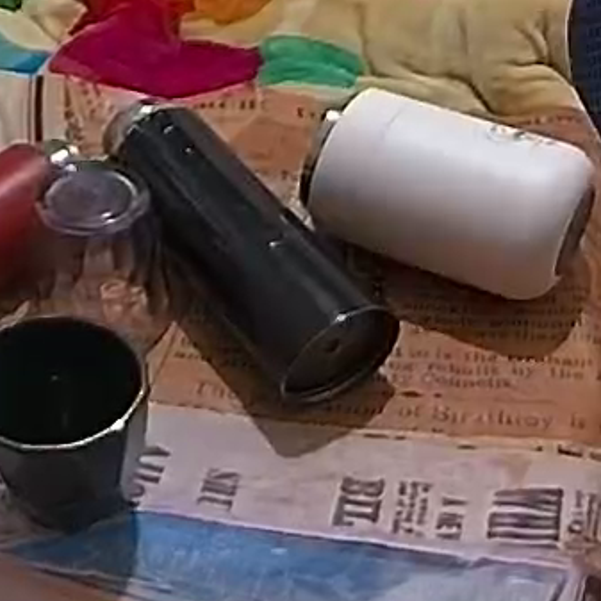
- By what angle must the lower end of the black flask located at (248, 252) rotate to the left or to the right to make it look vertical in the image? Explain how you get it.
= Ends: lower (355, 390); upper (143, 110)
Result: turn it to the left by 37°
